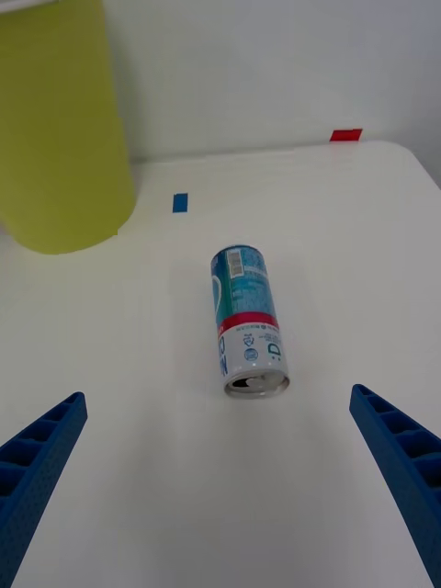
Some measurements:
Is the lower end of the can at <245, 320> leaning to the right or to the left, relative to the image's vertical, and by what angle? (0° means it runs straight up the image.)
8 degrees right
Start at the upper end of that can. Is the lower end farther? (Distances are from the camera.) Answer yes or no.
no
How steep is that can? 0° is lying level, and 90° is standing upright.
3 degrees
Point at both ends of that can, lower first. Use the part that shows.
<256, 397> and <235, 245>
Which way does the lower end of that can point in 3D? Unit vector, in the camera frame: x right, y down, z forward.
(0.08, 0.82, -0.57)
